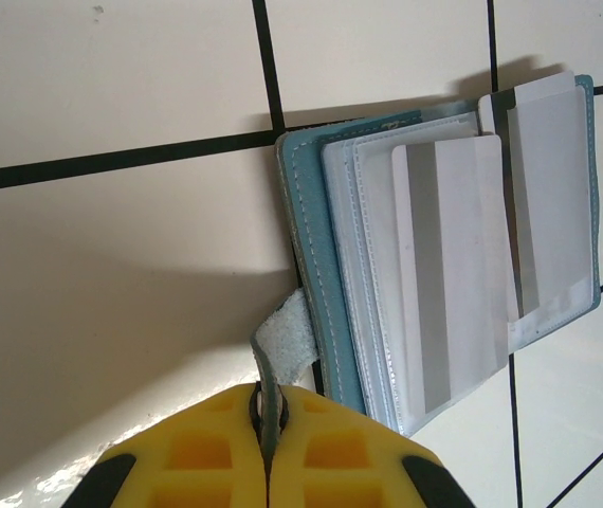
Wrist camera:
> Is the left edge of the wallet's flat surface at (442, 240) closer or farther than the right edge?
closer
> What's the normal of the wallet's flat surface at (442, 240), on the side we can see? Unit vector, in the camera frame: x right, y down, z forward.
x=0.57, y=0.09, z=-0.82
